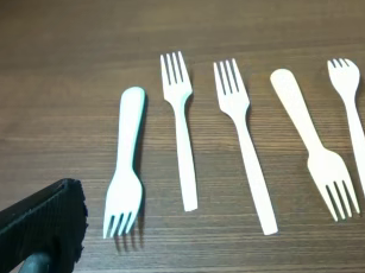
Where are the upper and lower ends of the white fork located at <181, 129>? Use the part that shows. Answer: <172, 52> and <191, 210>
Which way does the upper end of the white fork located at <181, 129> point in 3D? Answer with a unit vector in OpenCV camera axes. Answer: x=-0.10, y=-0.73, z=0.68
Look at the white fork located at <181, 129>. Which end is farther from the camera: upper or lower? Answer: The upper end
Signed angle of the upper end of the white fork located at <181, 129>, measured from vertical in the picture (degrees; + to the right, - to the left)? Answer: -7
